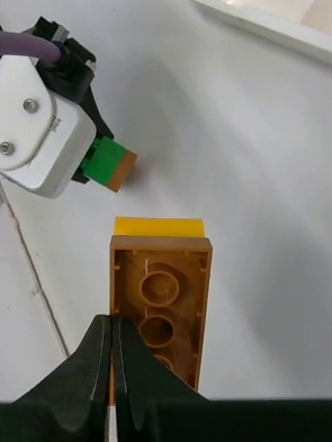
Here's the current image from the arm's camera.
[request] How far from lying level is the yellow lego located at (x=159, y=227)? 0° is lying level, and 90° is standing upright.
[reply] 33 deg
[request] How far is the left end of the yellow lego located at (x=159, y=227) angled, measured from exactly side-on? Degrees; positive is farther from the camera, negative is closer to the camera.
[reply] 7
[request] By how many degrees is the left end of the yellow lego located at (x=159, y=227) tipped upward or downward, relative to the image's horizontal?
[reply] upward by 1 deg
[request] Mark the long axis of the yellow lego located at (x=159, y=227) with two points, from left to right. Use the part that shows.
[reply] (x=114, y=226) and (x=205, y=228)
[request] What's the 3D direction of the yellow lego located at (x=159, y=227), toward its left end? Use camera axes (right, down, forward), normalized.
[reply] [-0.99, -0.02, 0.11]
